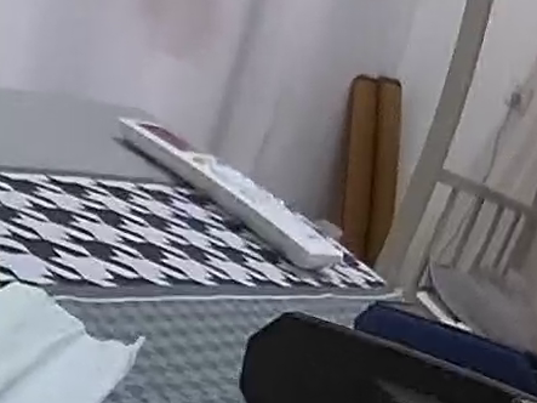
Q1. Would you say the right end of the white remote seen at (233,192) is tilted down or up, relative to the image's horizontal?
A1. Down.

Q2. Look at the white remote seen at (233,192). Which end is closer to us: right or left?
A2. The right end.

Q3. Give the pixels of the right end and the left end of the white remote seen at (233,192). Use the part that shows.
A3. (339,269) and (121,122)

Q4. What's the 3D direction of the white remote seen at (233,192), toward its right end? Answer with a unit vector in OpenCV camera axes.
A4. x=0.77, y=0.46, z=-0.44

